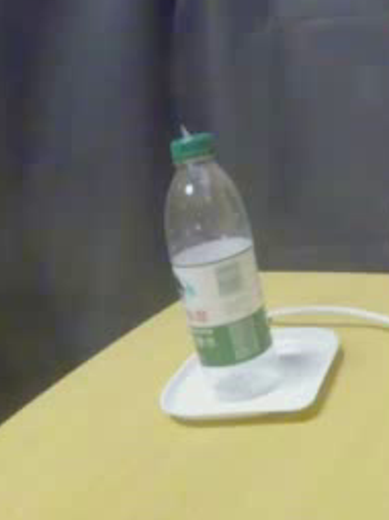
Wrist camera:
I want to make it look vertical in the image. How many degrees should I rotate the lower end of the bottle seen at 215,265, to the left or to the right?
Turn it left by 12°.
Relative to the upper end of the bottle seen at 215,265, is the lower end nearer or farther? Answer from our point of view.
Farther.
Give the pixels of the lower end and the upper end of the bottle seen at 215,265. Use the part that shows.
249,397 and 192,132
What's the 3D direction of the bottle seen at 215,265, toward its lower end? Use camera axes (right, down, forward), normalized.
x=0.23, y=0.96, z=0.14
